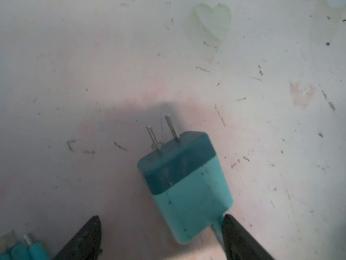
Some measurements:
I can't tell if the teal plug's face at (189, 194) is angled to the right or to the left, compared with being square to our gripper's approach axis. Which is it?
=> right
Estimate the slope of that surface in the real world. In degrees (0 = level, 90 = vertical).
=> 9 deg
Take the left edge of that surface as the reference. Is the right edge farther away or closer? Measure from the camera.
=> farther away
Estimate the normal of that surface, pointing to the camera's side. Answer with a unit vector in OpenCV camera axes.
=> (0.30, -0.01, -0.95)
